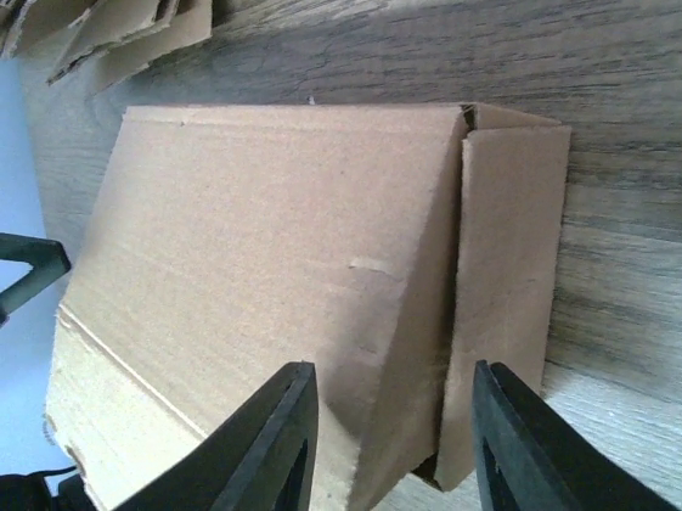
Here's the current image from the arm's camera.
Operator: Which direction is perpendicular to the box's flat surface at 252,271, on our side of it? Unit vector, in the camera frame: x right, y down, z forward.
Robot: x=-0.70, y=-0.15, z=-0.70
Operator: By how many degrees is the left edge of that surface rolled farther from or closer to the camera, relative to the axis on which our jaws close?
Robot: Farther from the camera by 38°
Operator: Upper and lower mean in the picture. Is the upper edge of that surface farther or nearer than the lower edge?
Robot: Farther
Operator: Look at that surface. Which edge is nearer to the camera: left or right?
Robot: The right edge
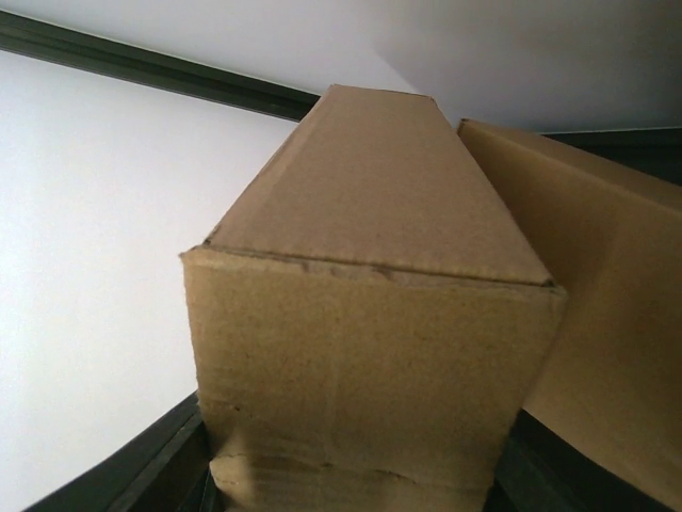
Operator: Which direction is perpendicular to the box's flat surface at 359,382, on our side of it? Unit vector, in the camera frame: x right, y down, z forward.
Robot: x=-0.08, y=0.45, z=-0.89
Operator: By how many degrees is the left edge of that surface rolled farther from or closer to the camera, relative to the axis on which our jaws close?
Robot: Farther from the camera by 4°
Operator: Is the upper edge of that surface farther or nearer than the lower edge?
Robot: Nearer
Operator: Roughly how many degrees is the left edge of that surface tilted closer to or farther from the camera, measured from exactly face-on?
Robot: Farther from the camera by 3°
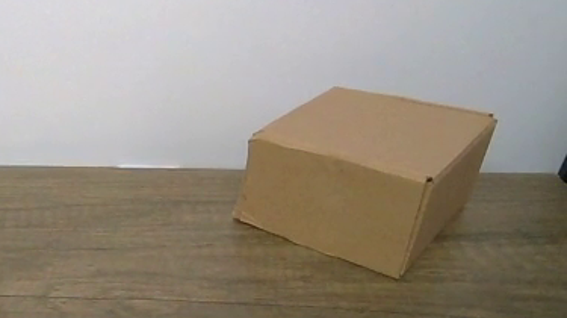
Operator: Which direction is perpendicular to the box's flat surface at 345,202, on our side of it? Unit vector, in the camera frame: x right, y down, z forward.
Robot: x=-0.47, y=0.32, z=-0.82
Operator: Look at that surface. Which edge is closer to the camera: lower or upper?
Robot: The upper edge
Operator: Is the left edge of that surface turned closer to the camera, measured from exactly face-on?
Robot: No
